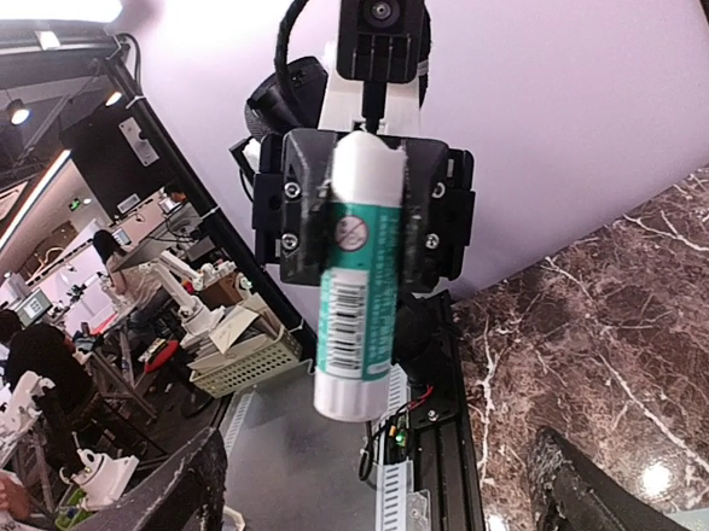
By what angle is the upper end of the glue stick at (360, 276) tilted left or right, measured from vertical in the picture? Right by 4 deg.
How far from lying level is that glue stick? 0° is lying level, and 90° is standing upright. 51 deg.
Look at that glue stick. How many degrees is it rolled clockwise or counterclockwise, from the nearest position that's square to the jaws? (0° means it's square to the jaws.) Clockwise by 5 deg.
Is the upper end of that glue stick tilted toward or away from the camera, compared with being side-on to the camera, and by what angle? Toward by 11 deg.
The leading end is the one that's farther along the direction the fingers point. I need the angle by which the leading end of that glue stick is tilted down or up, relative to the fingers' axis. Up by 69 deg.
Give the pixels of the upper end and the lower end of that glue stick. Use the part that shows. (371, 131) and (351, 421)
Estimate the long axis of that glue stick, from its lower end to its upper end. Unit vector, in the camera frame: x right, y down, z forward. x=0.07, y=-0.99, z=-0.14
